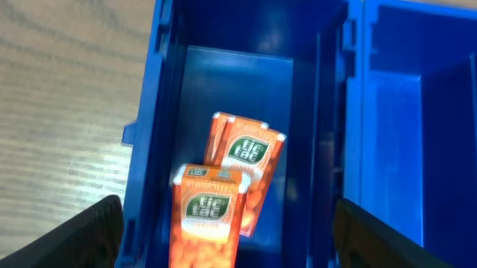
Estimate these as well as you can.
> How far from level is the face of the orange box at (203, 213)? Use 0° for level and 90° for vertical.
10°.
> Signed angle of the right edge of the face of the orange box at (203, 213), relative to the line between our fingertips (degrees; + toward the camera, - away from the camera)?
-6
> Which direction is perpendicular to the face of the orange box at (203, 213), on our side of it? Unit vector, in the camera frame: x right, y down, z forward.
x=0.09, y=0.06, z=-0.99
